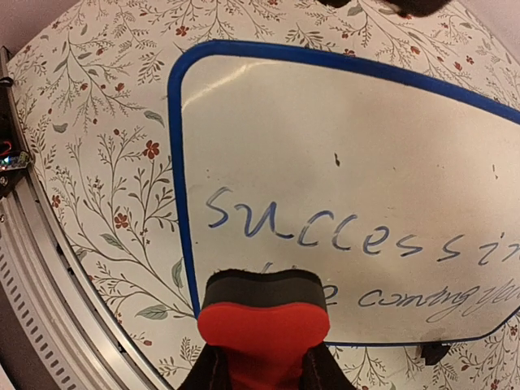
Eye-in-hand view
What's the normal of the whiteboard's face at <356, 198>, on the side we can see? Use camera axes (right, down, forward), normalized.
x=-0.09, y=0.56, z=-0.82
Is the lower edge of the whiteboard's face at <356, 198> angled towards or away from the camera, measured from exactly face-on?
away
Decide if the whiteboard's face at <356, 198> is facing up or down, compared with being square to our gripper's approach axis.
down
